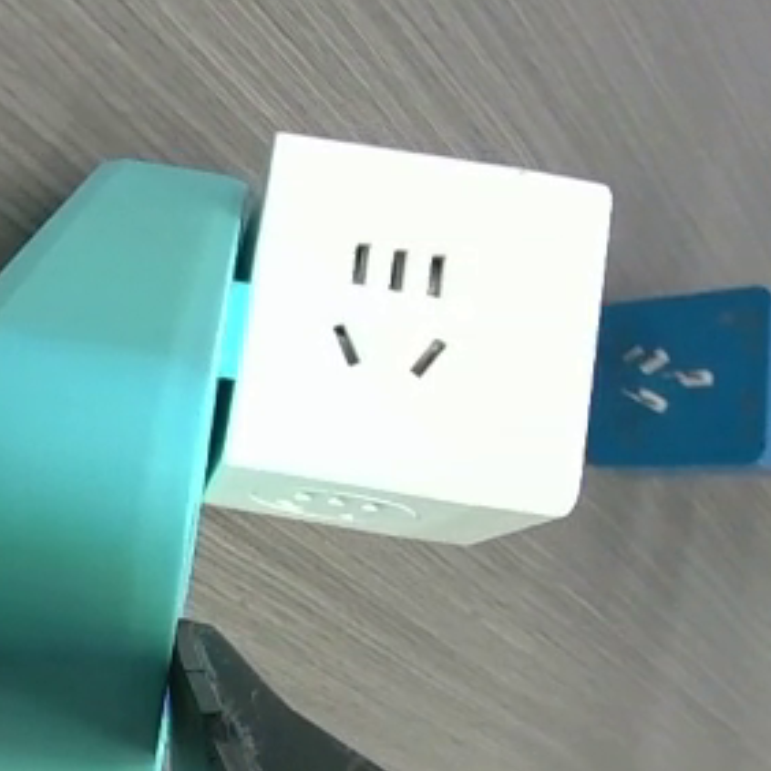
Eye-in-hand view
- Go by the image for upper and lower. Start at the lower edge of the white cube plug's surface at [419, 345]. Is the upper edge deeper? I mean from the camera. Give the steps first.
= Normal (right, down, forward): x=0.26, y=-0.26, z=-0.93
Result: yes
